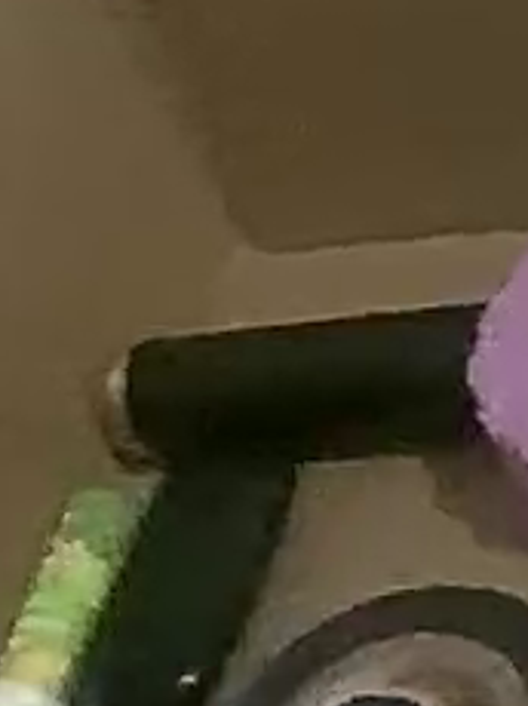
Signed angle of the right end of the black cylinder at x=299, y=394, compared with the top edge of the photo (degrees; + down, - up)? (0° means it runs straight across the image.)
-7
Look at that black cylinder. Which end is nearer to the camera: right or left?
right
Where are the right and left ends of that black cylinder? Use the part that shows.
x=494, y=371 and x=106, y=416
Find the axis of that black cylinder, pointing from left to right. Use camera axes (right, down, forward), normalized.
x=0.91, y=-0.11, z=-0.41
